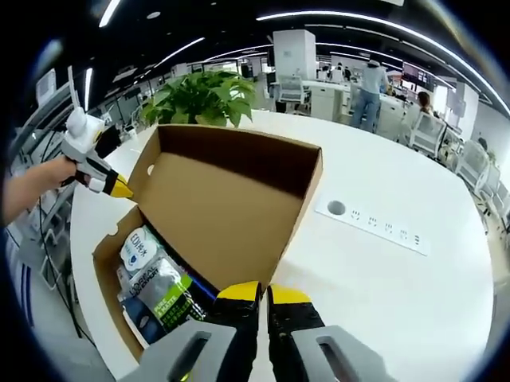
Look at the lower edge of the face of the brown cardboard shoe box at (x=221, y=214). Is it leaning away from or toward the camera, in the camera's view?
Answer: Toward
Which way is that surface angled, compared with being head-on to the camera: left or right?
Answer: Left
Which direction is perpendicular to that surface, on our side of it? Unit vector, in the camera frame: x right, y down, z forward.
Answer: (-0.38, -0.32, -0.87)
